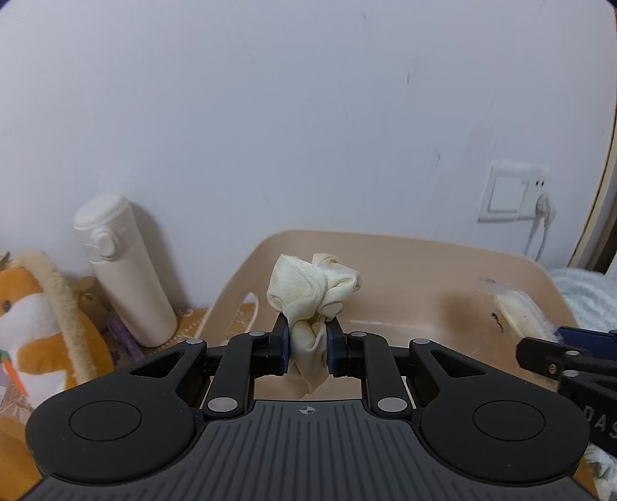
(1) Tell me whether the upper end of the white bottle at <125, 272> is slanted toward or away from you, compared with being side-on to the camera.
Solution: toward
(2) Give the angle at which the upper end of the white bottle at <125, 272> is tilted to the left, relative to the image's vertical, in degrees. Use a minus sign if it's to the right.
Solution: 24
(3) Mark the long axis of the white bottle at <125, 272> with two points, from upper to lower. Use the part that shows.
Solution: <97, 196> and <161, 344>
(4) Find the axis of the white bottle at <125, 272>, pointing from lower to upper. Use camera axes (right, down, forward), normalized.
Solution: x=0.00, y=-0.82, z=-0.57
